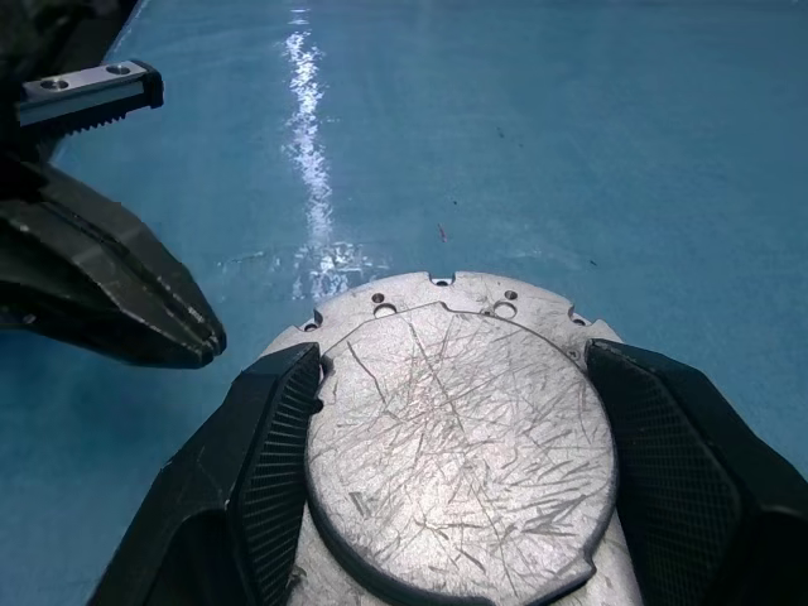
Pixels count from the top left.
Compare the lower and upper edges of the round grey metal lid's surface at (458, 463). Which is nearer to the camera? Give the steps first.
Normal (right, down, forward): [-0.05, -0.70, -0.71]
Result: the lower edge
